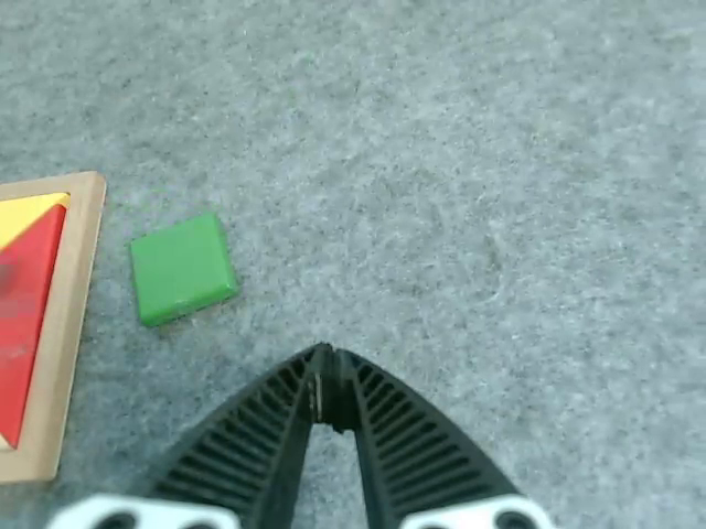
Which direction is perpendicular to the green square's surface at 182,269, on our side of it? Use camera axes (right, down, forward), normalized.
x=-0.16, y=-0.41, z=-0.90
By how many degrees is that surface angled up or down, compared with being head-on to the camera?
27° up
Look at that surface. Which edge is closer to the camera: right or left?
right
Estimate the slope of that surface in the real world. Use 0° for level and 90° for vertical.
1°
